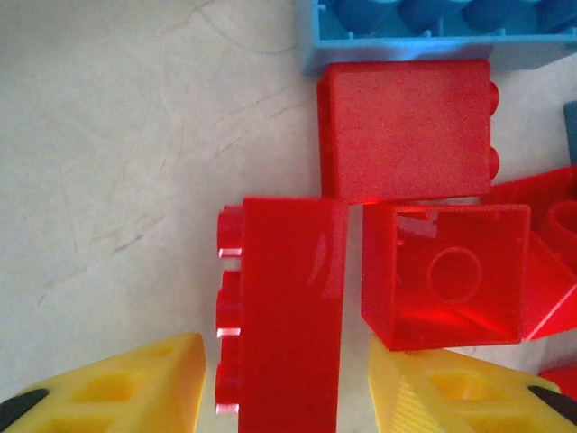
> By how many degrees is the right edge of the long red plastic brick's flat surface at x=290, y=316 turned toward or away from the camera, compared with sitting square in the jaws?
Away by 4 degrees.
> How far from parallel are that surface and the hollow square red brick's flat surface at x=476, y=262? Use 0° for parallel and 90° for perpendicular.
7 degrees.
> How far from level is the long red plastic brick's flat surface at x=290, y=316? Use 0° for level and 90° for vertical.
2 degrees.
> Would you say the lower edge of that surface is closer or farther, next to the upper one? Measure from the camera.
Farther.
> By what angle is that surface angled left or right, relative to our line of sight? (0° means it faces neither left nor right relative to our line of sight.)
Right by 6 degrees.
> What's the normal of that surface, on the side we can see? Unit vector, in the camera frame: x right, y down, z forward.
[0.09, 0.11, -0.99]
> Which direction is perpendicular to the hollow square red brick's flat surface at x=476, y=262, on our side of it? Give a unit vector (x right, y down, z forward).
[0.01, 0.02, -1.00]
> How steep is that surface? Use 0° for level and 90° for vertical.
7 degrees.
